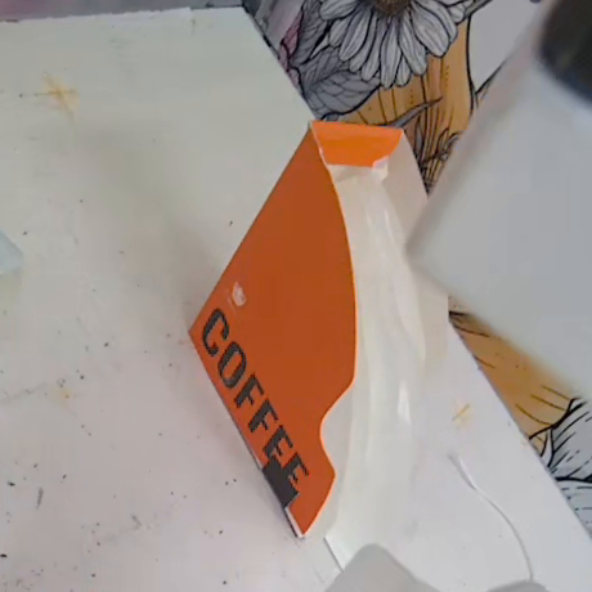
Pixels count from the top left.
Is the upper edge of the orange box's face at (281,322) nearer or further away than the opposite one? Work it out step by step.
Normal (right, down, forward): [-0.74, 0.12, -0.66]
Result: nearer
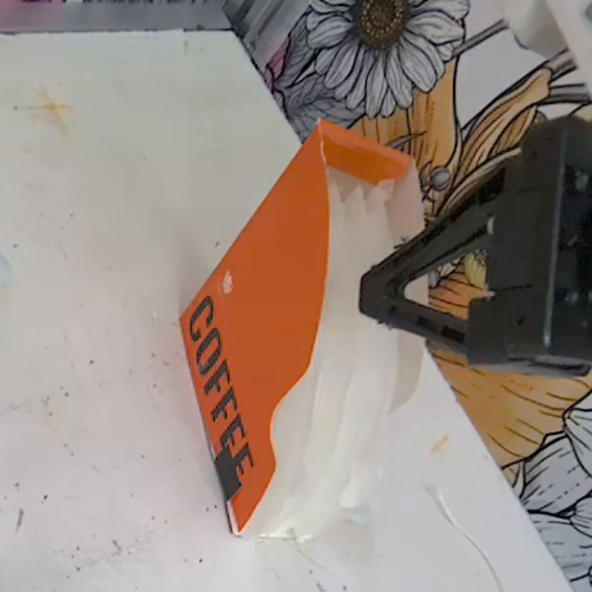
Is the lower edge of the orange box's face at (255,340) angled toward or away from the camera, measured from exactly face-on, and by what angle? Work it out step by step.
Normal (right, down, forward): [-0.81, -0.11, -0.57]
Result: toward by 9 degrees
